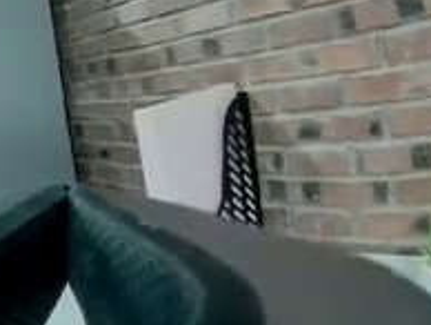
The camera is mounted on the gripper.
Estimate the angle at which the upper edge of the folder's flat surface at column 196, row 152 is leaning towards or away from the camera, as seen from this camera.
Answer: 1 degree towards the camera
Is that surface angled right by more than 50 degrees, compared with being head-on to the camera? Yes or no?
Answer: no
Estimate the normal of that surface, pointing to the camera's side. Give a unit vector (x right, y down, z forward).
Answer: [0.70, 0.03, -0.71]
